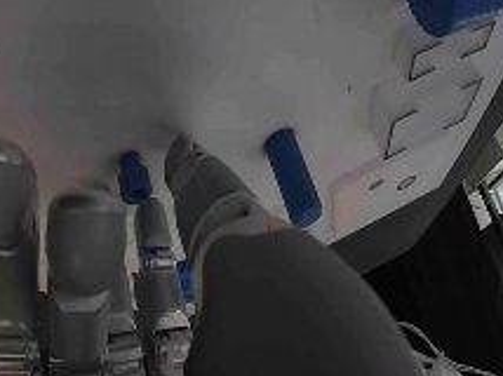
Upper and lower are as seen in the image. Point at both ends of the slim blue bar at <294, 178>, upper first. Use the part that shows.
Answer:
<276, 133> and <310, 224>
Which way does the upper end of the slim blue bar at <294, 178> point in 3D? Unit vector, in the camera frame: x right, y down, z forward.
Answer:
x=-0.35, y=-0.85, z=0.40
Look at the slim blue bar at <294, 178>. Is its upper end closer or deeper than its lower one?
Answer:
deeper
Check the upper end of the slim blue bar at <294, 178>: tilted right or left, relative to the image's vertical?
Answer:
left
